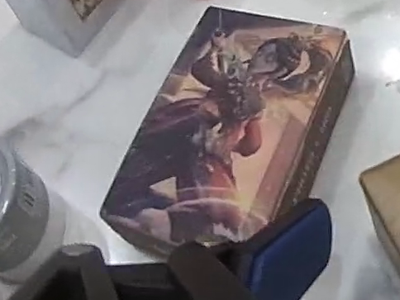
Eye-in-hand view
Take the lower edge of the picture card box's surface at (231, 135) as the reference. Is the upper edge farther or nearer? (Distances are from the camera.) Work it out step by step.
Normal (right, down, forward): [-0.34, -0.49, -0.80]
Result: farther
